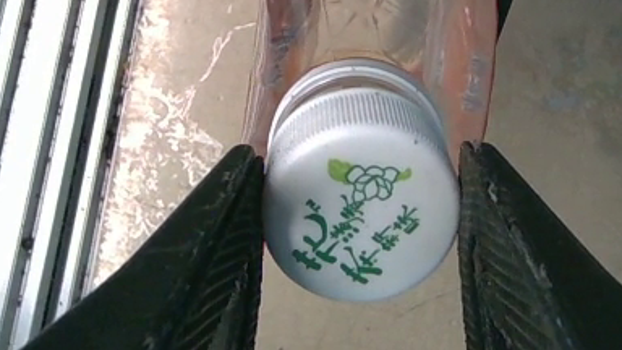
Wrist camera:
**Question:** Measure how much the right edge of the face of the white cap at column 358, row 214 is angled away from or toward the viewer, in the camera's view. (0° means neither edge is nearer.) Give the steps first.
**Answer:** Normal (right, down, forward): x=-0.07, y=0.50, z=-0.86
Result: 0 deg.

